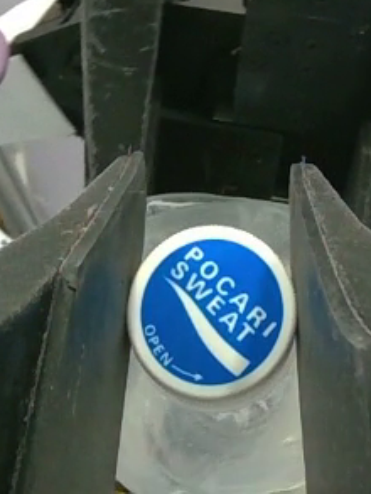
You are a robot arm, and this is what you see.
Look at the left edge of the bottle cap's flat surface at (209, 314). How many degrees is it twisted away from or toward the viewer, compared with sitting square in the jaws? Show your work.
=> Normal (right, down, forward): x=-0.07, y=-0.23, z=-0.97
Line between the fingertips: x=1.00, y=0.01, z=-0.09
Result: 1° toward
